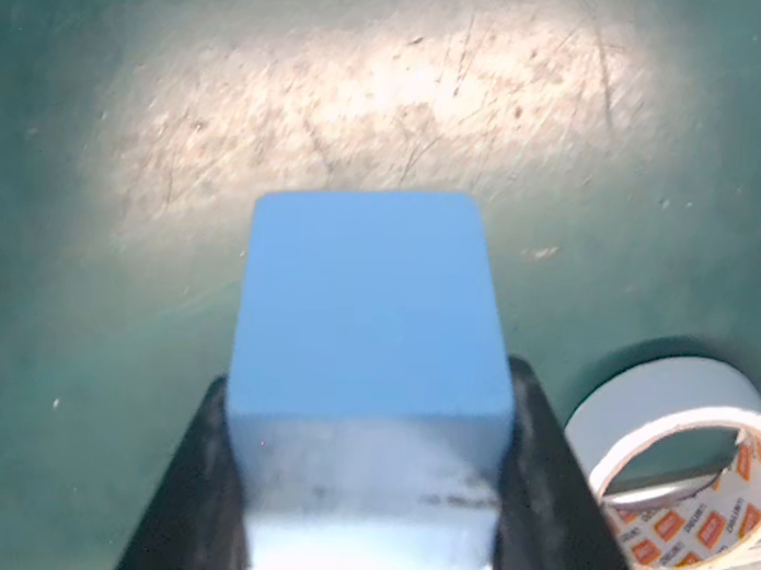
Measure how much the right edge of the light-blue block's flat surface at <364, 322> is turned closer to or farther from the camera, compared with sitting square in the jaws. Farther from the camera by 1 deg
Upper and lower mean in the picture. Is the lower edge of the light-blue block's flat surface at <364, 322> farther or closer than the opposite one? Closer
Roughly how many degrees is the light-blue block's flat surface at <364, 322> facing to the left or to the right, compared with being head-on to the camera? To the right by 2 deg
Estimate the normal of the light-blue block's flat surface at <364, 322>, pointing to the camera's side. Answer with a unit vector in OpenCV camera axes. [0.05, -0.62, -0.79]
